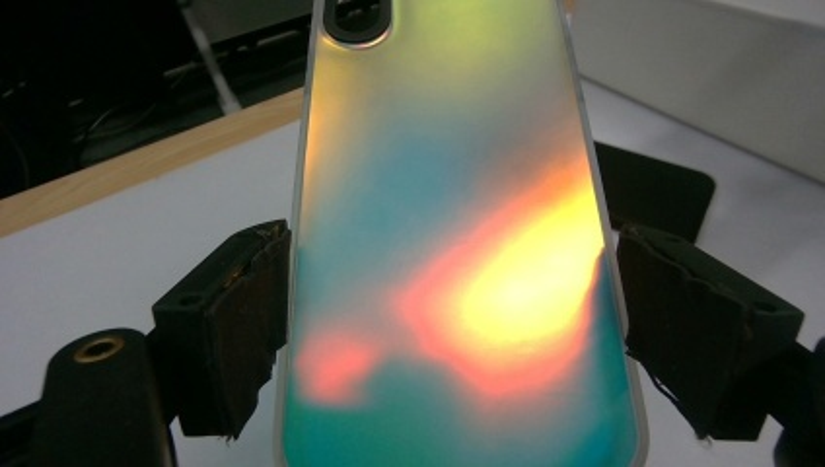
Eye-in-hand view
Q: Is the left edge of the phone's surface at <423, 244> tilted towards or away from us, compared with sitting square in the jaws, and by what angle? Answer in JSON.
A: {"direction": "away", "degrees": 1}
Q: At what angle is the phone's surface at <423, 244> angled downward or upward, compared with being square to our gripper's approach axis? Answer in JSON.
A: {"direction": "up", "degrees": 37}
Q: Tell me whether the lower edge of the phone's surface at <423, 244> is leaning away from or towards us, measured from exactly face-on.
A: towards
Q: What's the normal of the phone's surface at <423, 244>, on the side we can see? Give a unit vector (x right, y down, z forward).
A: x=-0.02, y=-0.33, z=-0.94
